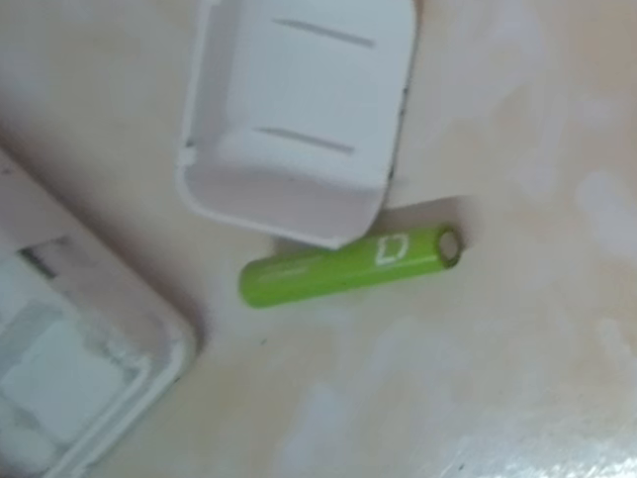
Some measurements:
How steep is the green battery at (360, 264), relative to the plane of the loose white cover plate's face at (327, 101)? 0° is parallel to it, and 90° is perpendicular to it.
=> 10°
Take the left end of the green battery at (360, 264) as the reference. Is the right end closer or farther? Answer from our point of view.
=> closer
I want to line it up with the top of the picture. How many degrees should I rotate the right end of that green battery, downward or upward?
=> turn it 12° down
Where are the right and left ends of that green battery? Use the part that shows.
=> (463, 242) and (238, 290)
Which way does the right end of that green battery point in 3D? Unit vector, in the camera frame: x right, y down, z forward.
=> (0.76, -0.15, -0.64)
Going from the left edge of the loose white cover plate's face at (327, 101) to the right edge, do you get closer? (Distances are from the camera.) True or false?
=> true
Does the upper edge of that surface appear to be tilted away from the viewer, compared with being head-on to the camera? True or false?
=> false
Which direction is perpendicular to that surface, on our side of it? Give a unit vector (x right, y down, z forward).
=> (-0.42, 0.32, -0.85)
